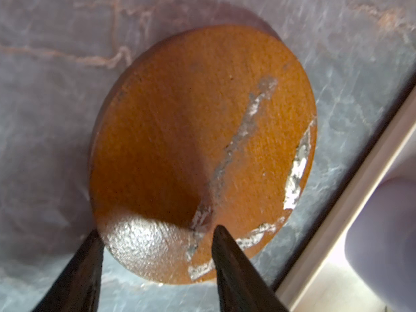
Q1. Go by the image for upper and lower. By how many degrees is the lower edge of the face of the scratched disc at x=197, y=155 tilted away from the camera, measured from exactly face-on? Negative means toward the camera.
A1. 24

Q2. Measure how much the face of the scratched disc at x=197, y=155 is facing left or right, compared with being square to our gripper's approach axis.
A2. 14 degrees right

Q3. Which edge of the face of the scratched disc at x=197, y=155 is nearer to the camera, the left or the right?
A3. left

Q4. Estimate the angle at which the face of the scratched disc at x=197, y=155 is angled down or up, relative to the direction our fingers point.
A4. 14 degrees up

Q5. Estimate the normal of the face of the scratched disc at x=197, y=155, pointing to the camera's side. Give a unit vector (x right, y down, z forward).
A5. [0.43, 0.37, -0.82]

